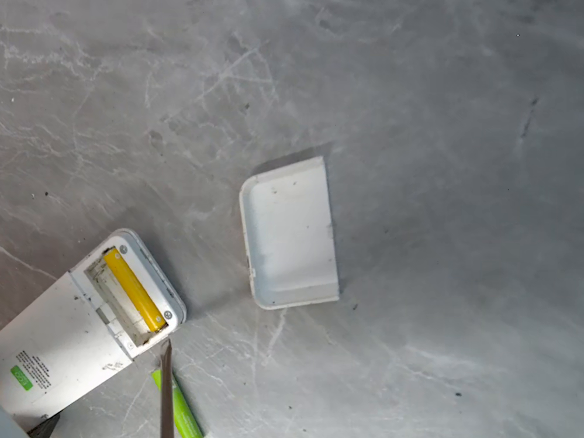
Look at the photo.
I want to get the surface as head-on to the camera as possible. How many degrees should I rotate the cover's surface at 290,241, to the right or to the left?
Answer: Turn it right by 6°.
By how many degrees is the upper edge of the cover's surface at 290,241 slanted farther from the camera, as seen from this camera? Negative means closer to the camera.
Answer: 4
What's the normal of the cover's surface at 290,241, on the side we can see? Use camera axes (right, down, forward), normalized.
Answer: x=-0.10, y=-0.11, z=-0.99
